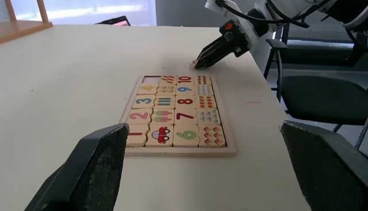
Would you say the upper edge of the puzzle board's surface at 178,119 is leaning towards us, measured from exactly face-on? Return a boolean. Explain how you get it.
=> Normal (right, down, forward): [0.01, -0.86, -0.51]
Result: False
